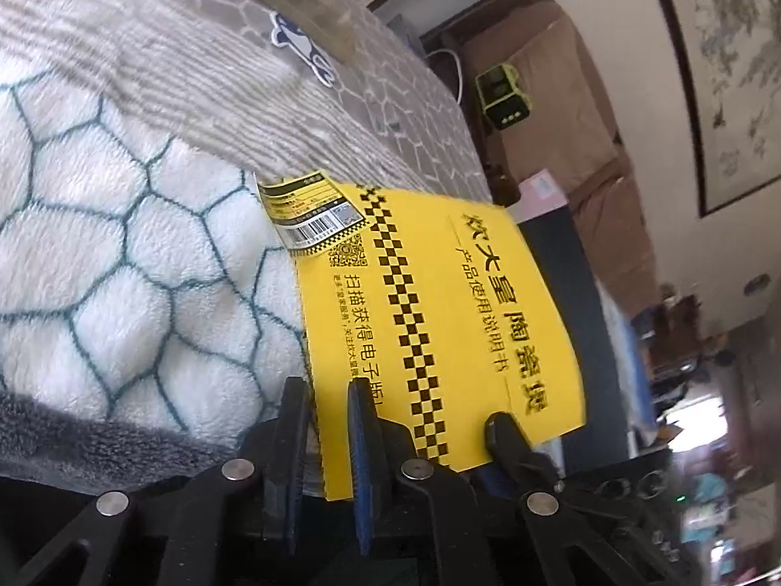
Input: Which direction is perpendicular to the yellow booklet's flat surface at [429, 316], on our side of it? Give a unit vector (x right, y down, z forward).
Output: x=0.41, y=-0.39, z=-0.82
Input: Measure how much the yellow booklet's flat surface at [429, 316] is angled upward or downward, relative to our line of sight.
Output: up by 23 deg
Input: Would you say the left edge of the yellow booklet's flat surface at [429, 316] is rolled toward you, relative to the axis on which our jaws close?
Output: yes
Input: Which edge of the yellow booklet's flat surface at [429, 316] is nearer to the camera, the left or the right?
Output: left
